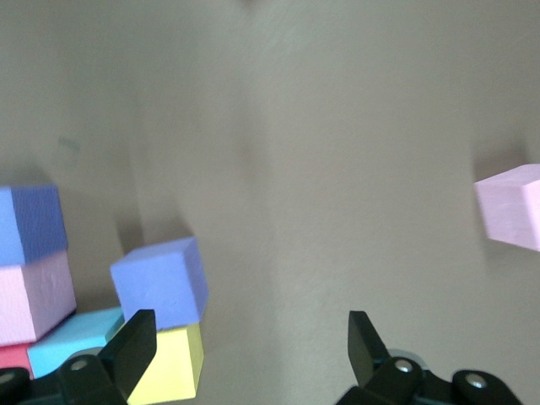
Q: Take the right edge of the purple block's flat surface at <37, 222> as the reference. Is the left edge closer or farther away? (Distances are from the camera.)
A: Closer
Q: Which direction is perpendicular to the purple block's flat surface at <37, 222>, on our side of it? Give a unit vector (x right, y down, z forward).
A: x=0.99, y=-0.11, z=0.04
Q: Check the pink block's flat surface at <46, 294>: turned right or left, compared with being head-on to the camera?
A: Right
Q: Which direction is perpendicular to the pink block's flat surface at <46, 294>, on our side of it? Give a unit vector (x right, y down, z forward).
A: x=0.99, y=-0.12, z=0.05
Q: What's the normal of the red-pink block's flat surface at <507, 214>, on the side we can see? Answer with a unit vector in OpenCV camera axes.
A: x=-0.95, y=0.32, z=-0.06
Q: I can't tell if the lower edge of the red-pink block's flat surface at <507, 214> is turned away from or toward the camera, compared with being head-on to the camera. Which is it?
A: Away
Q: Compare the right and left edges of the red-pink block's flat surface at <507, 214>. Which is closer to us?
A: Right
